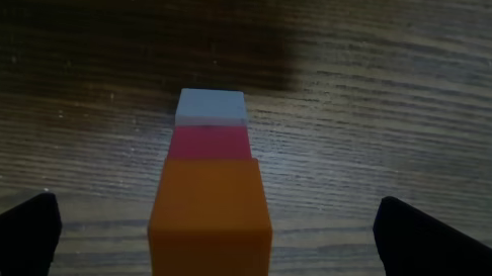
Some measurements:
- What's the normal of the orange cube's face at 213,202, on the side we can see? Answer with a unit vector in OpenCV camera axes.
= x=0.06, y=-0.86, z=-0.51
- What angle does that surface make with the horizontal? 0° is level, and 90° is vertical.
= 87°
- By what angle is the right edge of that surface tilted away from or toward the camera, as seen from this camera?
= 2° away from the camera
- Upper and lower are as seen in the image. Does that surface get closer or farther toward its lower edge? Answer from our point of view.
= closer
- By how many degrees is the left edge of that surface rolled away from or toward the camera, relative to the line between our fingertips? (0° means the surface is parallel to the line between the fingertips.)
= 0°
